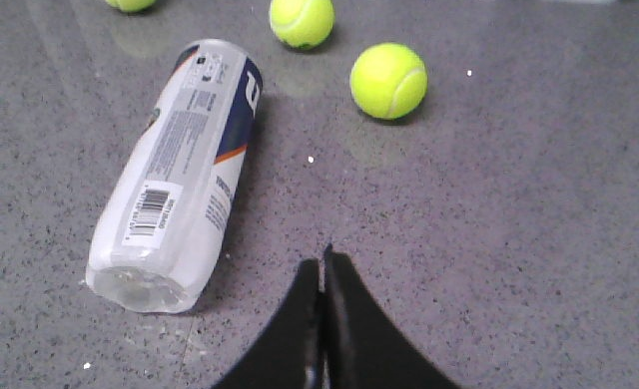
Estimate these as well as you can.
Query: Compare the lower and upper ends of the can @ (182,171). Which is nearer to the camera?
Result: Lower.
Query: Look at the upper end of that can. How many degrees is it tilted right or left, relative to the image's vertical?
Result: Right by 21°.
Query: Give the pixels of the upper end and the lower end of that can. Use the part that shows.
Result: (231,43) and (129,309)
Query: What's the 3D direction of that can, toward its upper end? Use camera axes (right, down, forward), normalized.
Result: x=0.11, y=-0.79, z=0.61
